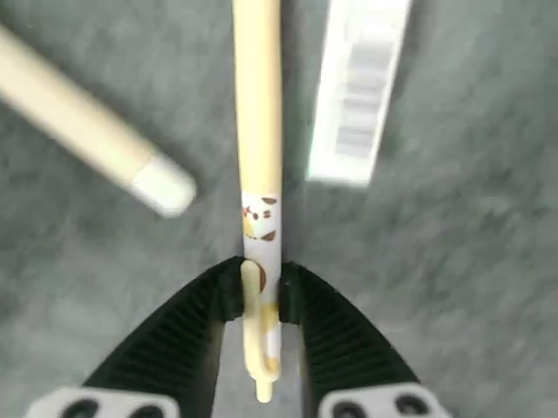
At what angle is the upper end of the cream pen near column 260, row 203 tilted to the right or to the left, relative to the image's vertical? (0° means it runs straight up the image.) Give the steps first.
Ends: upper column 255, row 0; lower column 265, row 402
Result: 1° to the left
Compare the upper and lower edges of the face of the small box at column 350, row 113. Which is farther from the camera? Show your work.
Normal (right, down, forward): [0.10, 0.38, -0.92]
Result: the lower edge
